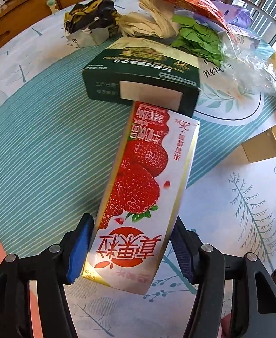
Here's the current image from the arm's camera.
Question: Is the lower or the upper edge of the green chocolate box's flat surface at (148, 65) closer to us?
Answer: Lower.

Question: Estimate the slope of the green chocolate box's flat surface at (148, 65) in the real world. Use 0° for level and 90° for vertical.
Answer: 11°.

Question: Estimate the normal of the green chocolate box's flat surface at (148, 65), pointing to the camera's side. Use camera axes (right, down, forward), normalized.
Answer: [0.06, -0.38, -0.92]

